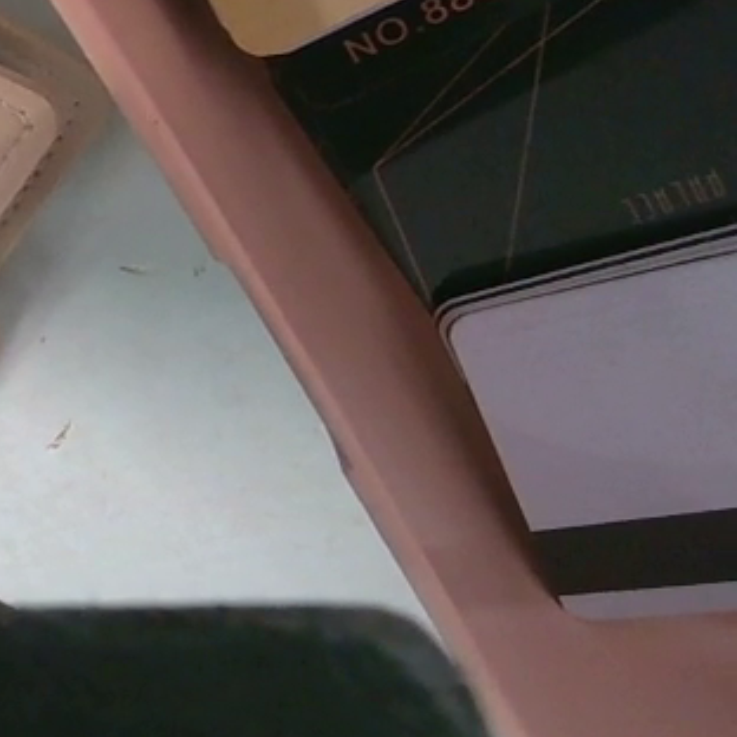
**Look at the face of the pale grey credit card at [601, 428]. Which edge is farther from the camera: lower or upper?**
The lower edge.

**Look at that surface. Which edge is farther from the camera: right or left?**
The right edge.

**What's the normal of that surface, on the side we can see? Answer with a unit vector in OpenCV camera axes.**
x=0.10, y=0.64, z=-0.76

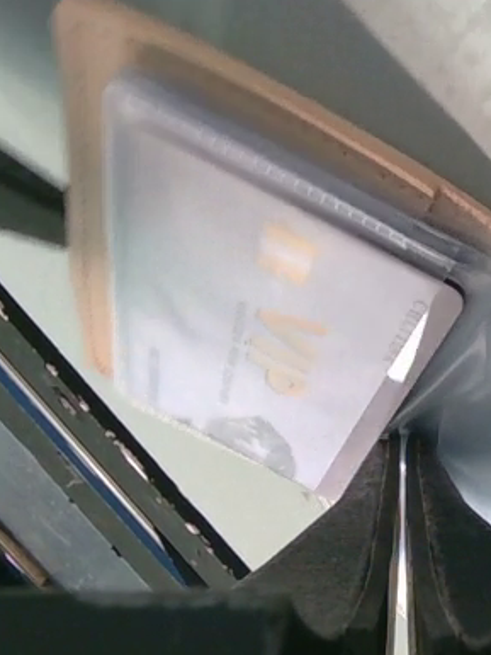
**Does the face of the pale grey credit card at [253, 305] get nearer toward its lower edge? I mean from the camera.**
No.

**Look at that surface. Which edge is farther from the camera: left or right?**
The left edge.

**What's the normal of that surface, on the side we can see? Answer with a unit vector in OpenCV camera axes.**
x=-0.52, y=0.65, z=-0.55

